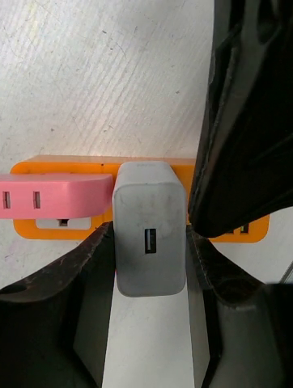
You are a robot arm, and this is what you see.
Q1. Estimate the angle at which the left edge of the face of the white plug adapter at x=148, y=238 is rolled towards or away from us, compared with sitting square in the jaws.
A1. 6° towards

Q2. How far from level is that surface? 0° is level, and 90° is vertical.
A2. 4°

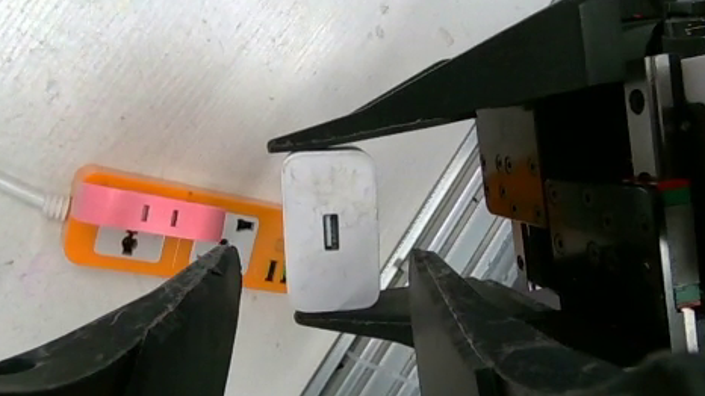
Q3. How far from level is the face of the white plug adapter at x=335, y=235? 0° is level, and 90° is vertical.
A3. 24°

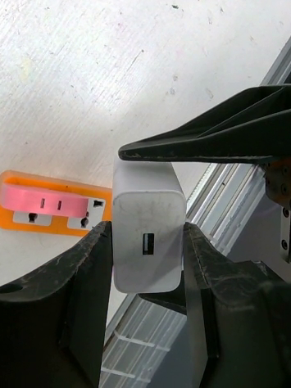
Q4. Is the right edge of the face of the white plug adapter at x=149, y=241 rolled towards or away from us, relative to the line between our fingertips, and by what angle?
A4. 8° away

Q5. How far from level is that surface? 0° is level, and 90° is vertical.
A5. 23°

